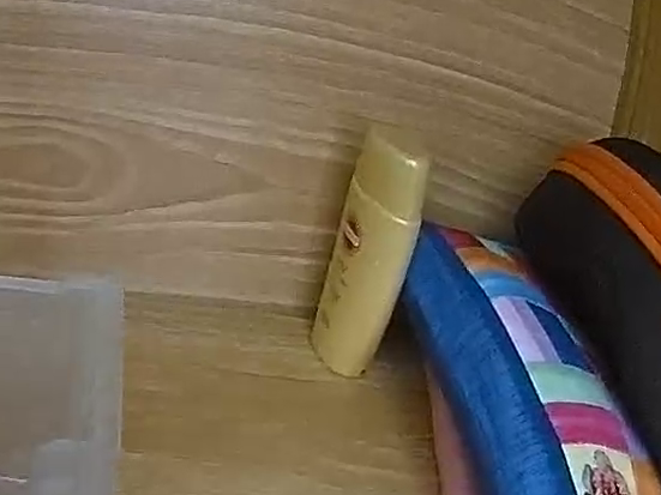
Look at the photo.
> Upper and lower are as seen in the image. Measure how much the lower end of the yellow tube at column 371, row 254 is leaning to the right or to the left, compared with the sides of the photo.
15 degrees to the left
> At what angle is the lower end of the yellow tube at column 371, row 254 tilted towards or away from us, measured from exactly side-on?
25 degrees away from us
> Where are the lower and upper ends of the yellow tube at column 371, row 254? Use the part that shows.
column 334, row 373 and column 398, row 133
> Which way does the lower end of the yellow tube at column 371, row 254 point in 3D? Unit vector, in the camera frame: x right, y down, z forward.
[-0.25, 0.87, 0.42]
